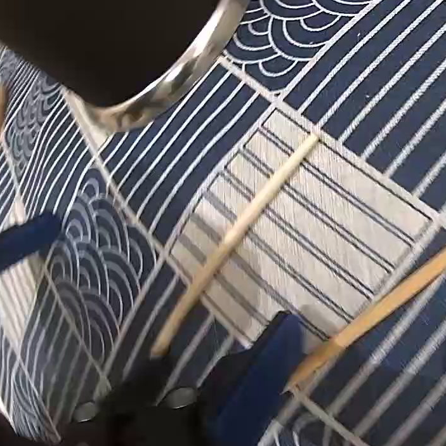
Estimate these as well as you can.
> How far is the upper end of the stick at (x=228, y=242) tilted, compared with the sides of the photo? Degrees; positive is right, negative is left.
37
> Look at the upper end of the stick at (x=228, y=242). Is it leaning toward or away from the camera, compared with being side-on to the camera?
Toward.
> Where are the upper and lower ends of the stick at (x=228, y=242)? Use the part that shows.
(x=317, y=135) and (x=152, y=356)
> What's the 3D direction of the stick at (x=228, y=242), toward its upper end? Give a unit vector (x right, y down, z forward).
x=0.61, y=-0.75, z=-0.25
